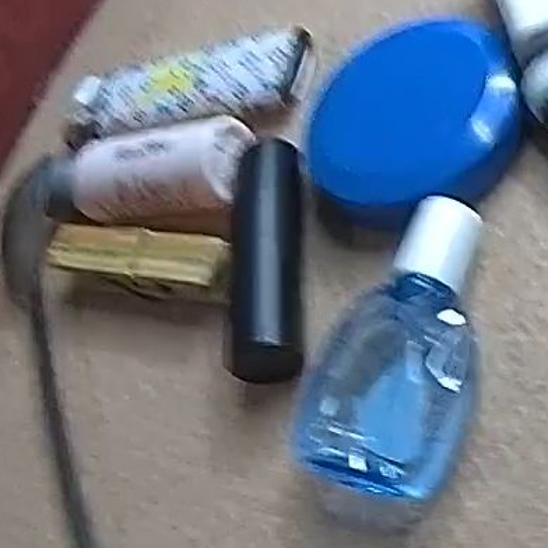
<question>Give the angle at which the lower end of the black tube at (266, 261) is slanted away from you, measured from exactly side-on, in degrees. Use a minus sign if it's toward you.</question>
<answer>-32</answer>
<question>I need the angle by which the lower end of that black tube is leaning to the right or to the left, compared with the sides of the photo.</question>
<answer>2 degrees left</answer>
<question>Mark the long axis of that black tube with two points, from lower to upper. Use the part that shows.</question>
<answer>(264, 385) and (274, 137)</answer>
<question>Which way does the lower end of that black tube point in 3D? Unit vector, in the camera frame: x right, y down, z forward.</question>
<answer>(-0.02, 0.86, -0.51)</answer>
